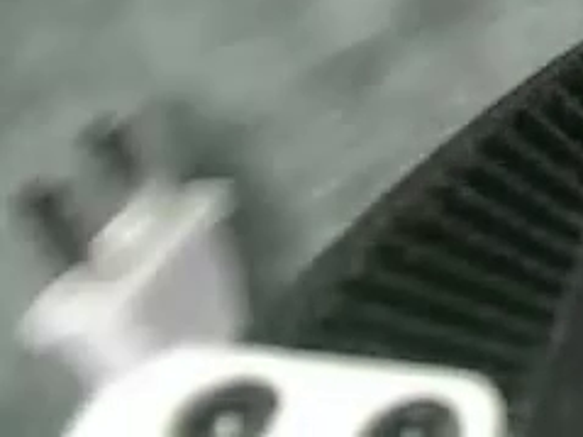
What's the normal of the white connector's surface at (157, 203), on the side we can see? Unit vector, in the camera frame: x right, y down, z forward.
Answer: [-0.27, 0.32, -0.91]
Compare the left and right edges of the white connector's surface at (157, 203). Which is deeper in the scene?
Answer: the left edge
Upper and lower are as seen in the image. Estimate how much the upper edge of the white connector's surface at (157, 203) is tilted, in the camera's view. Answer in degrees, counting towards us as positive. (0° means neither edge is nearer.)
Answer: 19
